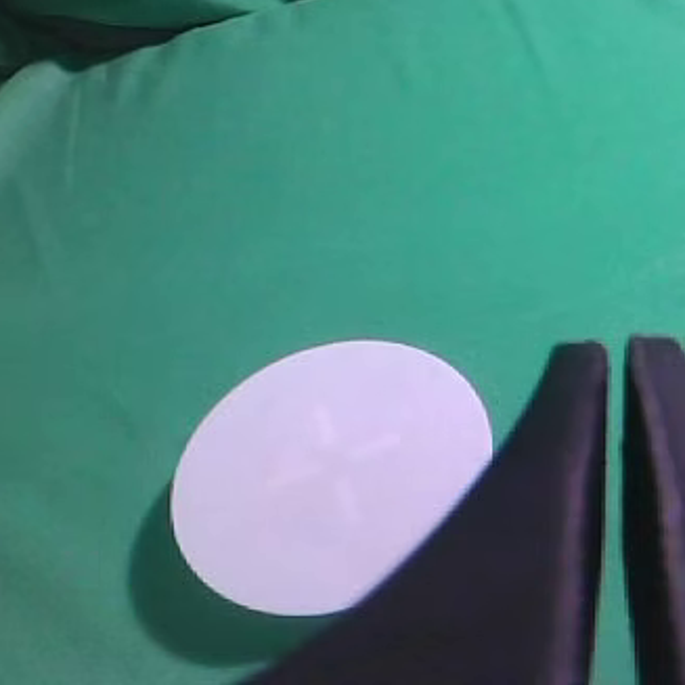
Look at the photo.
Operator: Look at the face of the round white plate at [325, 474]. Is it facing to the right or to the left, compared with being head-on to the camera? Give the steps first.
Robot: Normal (right, down, forward): x=-0.24, y=-0.64, z=-0.73
Result: To the left
